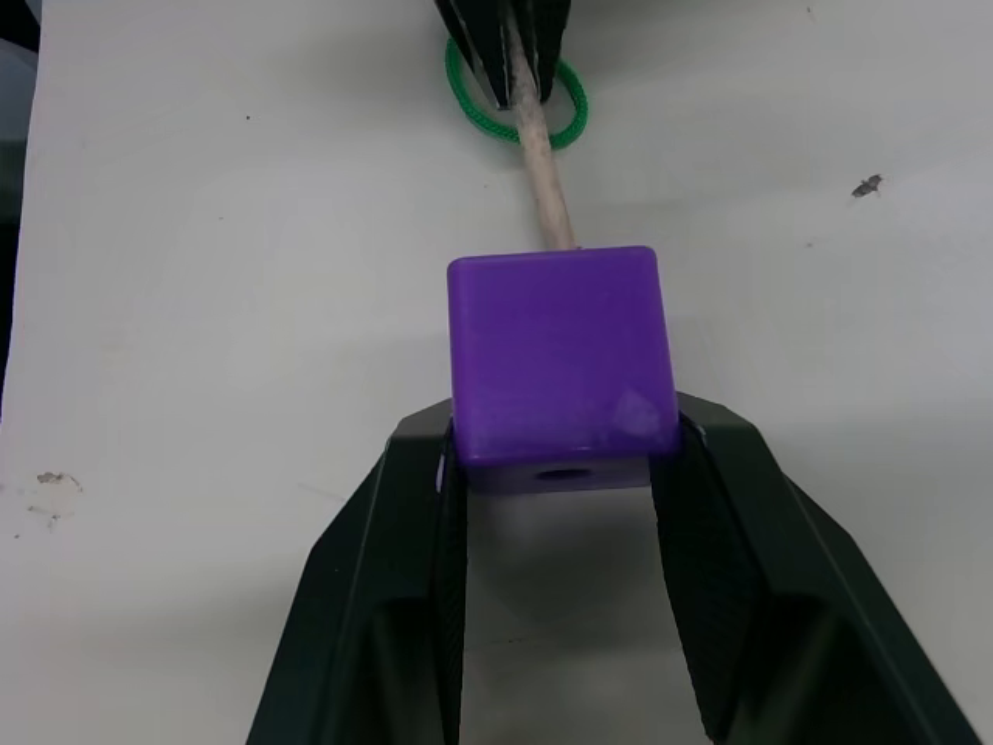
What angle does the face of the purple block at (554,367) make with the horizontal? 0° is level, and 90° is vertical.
3°
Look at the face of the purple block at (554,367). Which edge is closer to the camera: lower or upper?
the lower edge
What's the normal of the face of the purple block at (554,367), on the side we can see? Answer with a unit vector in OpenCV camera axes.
x=-0.05, y=-0.31, z=-0.95
